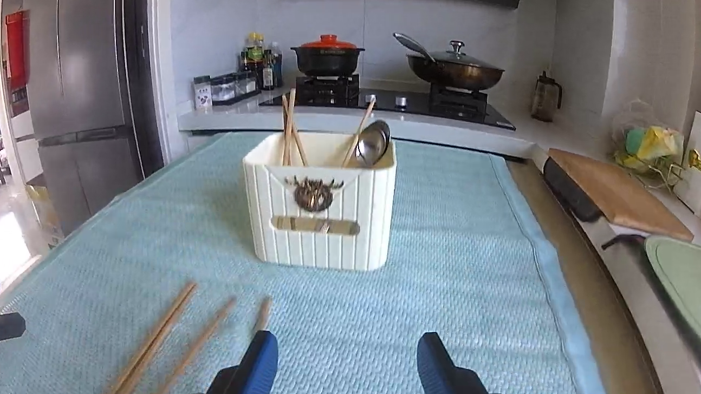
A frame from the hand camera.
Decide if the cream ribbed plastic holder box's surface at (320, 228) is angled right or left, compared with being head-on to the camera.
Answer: left
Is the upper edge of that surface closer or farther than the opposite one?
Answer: closer
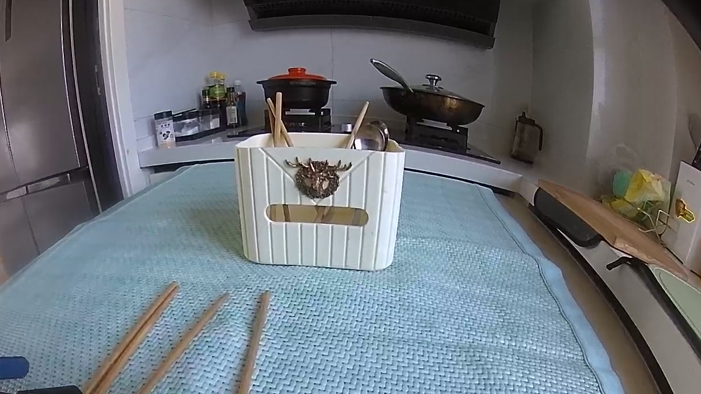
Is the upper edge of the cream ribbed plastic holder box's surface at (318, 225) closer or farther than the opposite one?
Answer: closer
